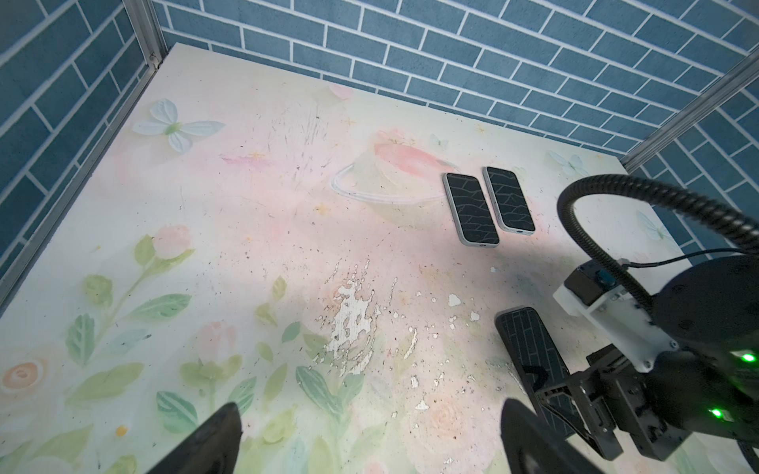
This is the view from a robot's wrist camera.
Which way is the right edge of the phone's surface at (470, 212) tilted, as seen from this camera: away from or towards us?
Away

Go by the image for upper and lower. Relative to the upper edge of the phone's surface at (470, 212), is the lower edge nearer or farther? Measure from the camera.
Nearer

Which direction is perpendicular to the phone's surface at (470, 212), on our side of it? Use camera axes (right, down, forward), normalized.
(0.28, -0.55, -0.79)

